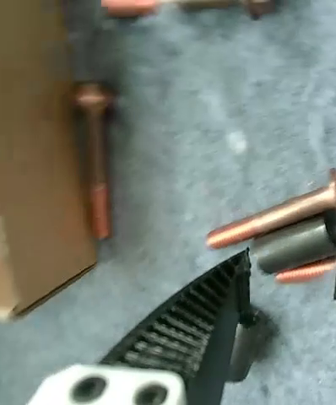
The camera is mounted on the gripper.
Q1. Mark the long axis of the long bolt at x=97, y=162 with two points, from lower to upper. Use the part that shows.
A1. x=101, y=239 and x=92, y=82

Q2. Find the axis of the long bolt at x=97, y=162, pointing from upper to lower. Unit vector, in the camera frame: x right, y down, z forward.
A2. [-0.01, 0.91, 0.40]

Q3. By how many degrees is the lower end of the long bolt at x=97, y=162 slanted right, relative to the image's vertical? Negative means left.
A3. 3

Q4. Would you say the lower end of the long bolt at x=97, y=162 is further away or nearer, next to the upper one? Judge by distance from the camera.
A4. Further away

